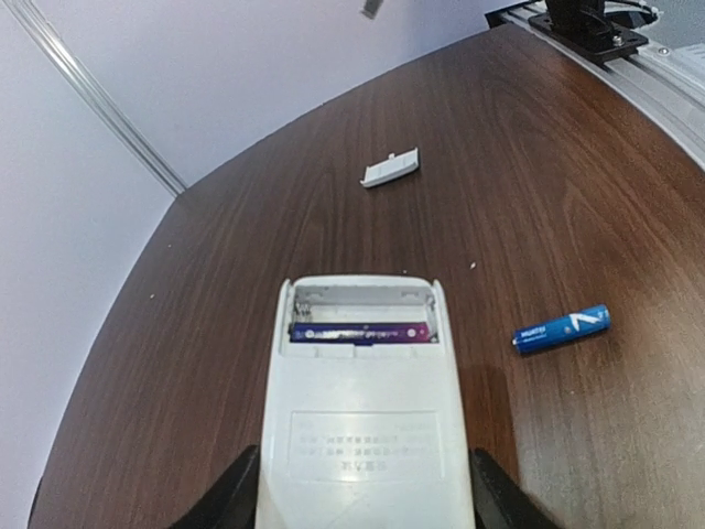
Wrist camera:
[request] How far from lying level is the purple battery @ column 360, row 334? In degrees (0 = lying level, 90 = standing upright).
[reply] 32 deg
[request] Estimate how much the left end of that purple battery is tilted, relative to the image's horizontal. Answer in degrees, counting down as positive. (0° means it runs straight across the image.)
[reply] -1
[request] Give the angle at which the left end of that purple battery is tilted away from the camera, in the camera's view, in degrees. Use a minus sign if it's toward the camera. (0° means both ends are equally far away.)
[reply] -2
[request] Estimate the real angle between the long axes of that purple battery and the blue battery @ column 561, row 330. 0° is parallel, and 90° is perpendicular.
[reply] 33 deg
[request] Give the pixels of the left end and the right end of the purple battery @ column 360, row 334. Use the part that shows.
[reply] column 291, row 332 and column 430, row 334
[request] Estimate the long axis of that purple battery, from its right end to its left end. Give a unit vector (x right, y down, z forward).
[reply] (-1.00, -0.02, -0.01)
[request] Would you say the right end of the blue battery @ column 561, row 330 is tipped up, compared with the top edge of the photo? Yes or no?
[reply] Yes
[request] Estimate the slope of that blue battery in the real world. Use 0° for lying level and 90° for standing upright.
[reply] 1 deg
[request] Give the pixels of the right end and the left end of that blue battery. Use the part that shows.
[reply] column 609, row 315 and column 514, row 344
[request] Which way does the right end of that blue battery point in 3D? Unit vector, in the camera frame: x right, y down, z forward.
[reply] (0.85, -0.31, -0.42)
